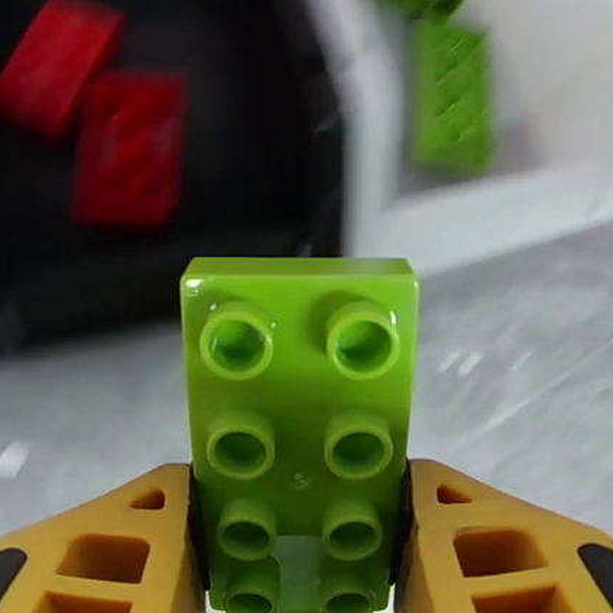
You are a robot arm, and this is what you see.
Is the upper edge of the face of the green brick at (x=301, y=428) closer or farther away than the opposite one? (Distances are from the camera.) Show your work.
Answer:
Normal (right, down, forward): x=0.04, y=0.25, z=-0.97
Result: Closer.
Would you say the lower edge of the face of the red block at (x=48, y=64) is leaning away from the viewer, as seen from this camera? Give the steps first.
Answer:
Normal (right, down, forward): x=0.22, y=-0.08, z=-0.97
Result: No.
